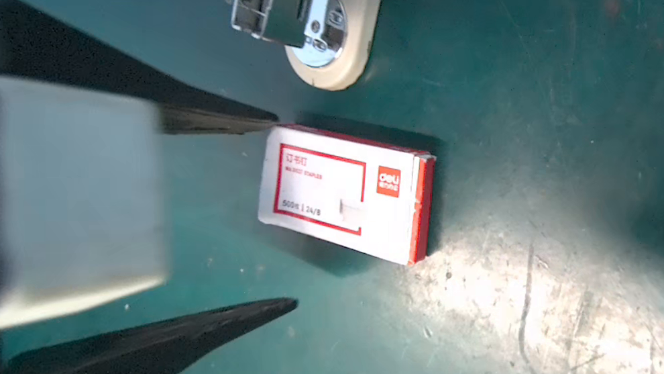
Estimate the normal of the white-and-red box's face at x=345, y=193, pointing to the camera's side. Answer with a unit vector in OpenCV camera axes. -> (-0.59, 0.09, -0.80)
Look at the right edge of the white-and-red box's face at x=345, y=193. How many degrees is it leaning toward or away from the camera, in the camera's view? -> 35° toward the camera
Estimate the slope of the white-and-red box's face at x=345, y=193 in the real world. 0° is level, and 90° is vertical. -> 8°
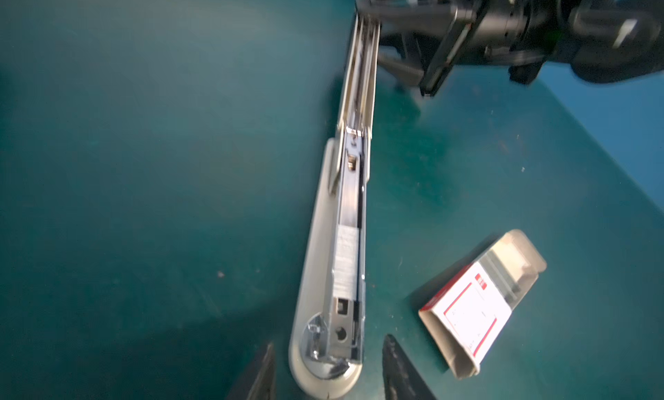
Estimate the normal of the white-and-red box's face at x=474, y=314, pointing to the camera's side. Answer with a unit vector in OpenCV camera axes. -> (0.43, -0.54, -0.72)
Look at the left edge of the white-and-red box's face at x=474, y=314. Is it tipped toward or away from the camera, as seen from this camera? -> toward the camera
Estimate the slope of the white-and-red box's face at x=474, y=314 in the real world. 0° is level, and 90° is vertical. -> 8°
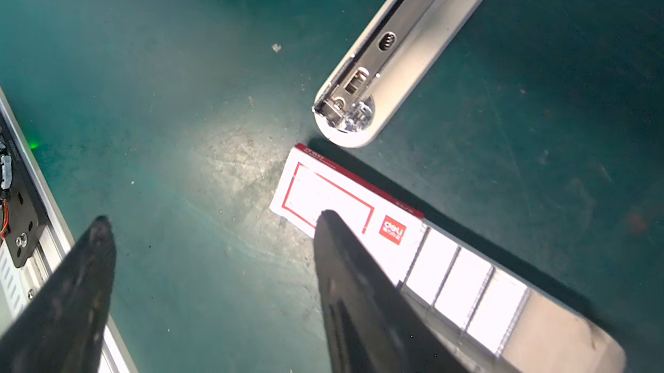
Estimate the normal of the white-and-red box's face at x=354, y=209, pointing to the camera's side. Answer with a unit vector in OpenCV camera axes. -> (-0.20, 0.20, -0.96)
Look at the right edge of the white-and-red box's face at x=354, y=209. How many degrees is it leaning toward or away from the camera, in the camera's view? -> 9° toward the camera
